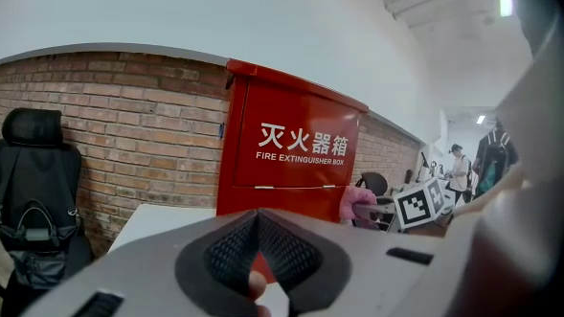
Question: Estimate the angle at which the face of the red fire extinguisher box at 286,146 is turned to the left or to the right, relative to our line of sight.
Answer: to the right by 27 deg

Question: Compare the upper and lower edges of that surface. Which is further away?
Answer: the lower edge

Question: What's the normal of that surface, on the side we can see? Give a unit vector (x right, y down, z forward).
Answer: (0.43, 0.22, -0.88)

